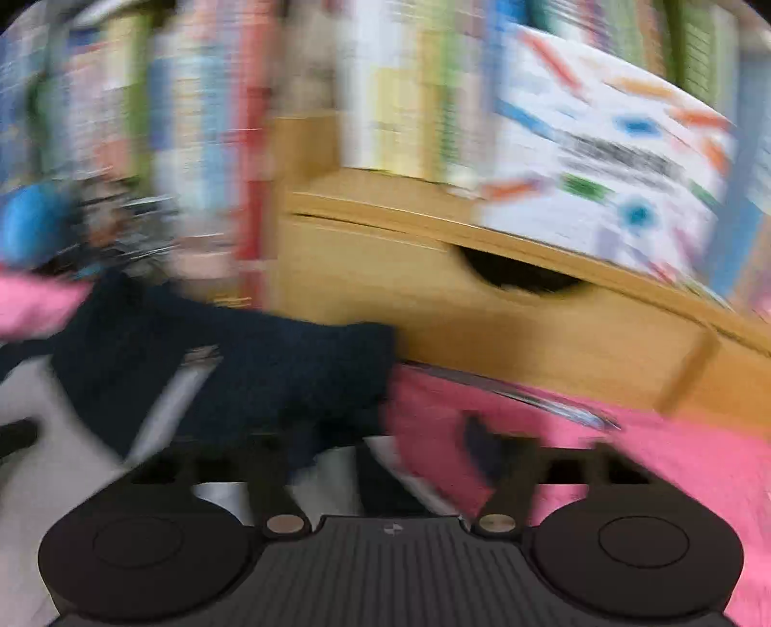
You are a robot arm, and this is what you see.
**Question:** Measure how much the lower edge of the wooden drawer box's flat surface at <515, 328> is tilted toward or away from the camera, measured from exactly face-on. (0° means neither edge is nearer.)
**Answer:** 30 degrees away

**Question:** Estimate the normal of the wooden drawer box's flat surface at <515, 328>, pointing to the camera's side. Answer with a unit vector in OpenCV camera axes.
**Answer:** [-0.21, 0.46, -0.86]

